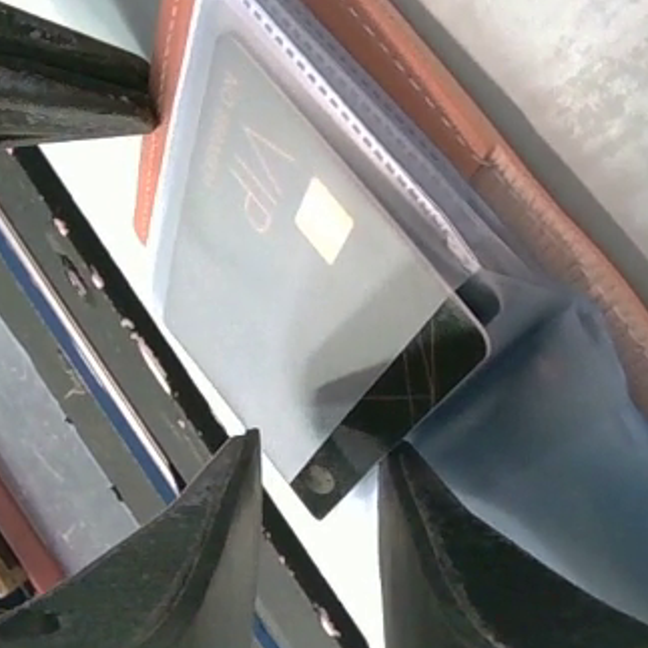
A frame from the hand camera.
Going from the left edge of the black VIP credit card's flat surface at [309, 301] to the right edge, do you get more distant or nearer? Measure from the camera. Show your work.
Normal (right, down, forward): [-0.77, 0.40, -0.50]
Result: Nearer
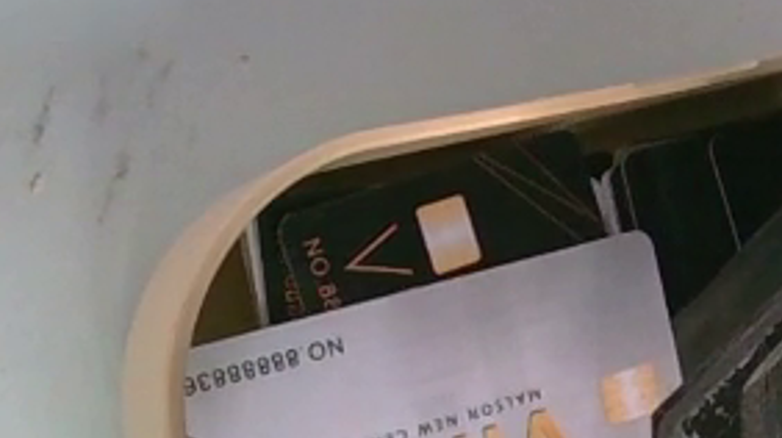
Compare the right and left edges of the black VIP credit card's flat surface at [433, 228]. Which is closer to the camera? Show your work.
Normal (right, down, forward): [0.32, -0.03, -0.95]
Result: Left
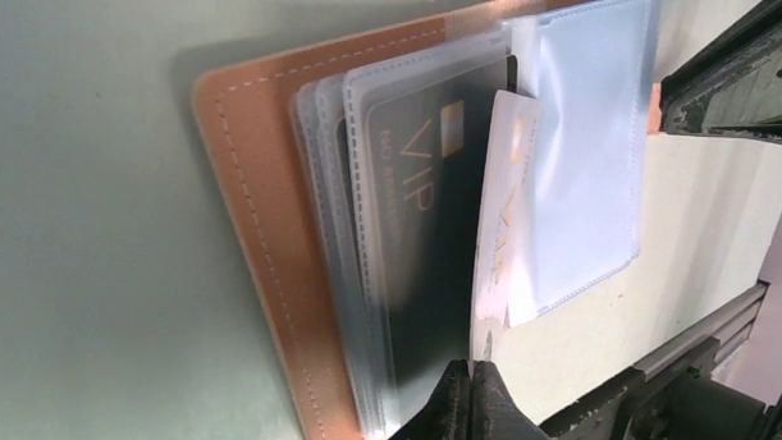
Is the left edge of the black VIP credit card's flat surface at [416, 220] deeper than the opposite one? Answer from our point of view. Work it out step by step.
Normal (right, down, forward): [0.66, 0.24, -0.71]
Result: No
